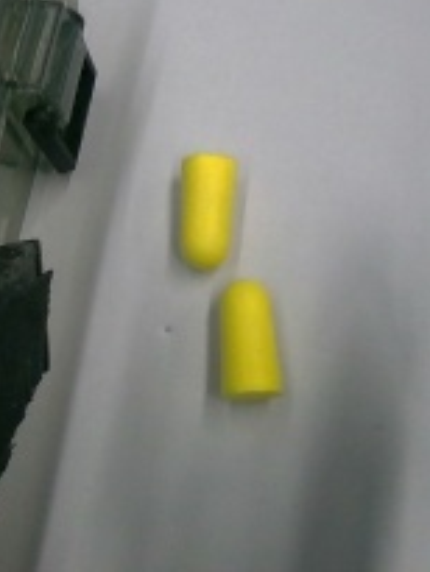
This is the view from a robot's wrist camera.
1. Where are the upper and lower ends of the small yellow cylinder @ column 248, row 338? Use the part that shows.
column 243, row 280 and column 252, row 398
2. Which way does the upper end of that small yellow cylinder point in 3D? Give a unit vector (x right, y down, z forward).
[-0.05, -0.93, 0.37]
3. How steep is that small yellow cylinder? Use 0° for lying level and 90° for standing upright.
9 deg
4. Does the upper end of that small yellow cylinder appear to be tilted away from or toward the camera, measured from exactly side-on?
Away from the camera
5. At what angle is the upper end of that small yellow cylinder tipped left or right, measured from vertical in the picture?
4 deg left
